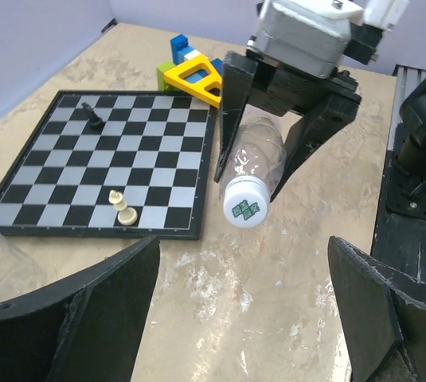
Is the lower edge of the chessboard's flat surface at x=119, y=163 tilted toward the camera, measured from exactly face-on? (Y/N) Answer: Y
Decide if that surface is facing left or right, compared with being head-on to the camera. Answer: left
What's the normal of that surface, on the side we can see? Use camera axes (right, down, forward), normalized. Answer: x=-0.11, y=-0.58, z=-0.80
